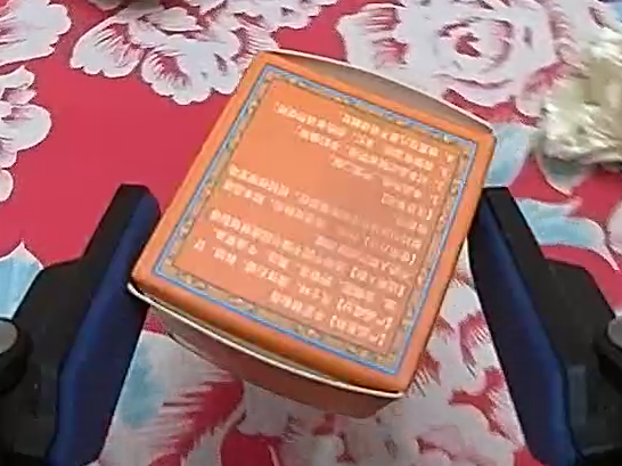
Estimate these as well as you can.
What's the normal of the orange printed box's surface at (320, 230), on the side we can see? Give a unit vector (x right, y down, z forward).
(0.06, -0.35, -0.94)
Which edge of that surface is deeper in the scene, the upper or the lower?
the upper edge
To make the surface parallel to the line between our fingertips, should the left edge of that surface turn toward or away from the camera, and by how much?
turn it 3 deg away from the camera
